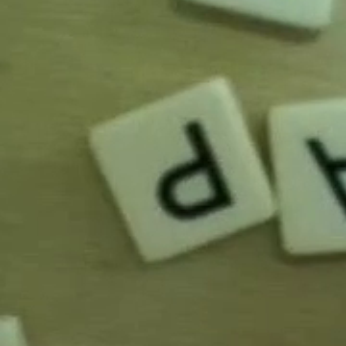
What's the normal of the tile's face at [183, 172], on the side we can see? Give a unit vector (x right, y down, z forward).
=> (-0.22, 0.23, -0.95)
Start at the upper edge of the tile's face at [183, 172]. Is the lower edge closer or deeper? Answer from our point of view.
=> deeper
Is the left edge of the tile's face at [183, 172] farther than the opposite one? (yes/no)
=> yes
